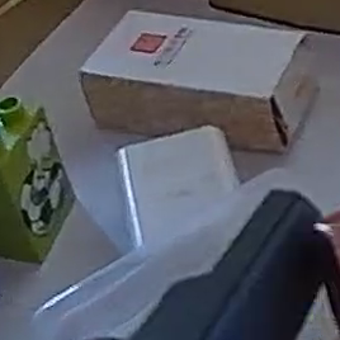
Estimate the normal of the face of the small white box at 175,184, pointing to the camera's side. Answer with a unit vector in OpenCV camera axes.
x=-0.23, y=-0.73, z=-0.64
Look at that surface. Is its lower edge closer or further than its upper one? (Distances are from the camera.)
closer
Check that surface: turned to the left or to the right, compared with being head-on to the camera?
to the left
